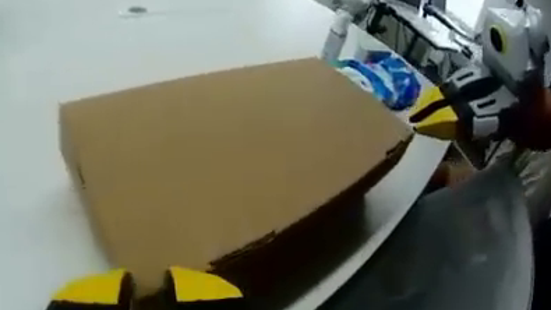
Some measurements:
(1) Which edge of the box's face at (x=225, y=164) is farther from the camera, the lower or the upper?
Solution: The upper edge
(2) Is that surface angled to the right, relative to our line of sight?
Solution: Yep
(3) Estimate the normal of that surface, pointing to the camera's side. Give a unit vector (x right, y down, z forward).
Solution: (0.31, -0.68, -0.67)
